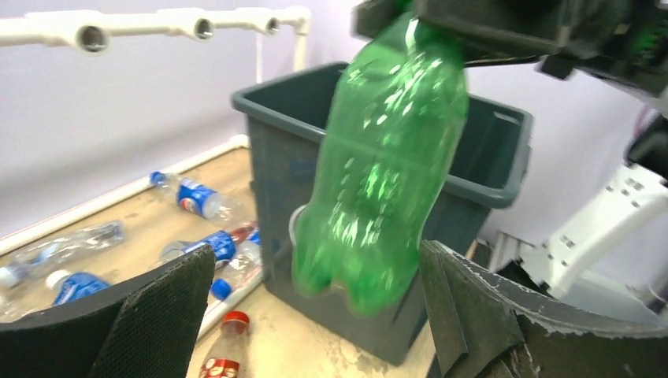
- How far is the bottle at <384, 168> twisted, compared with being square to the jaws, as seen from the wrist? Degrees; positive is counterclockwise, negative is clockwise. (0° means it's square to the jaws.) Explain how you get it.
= Ends: upper <429, 16>; lower <343, 309>
Axis, lower to upper (right, down, forward): (0.26, -0.96, -0.11)
Fingers: (0.01, -0.74, 0.67)
Result: -20
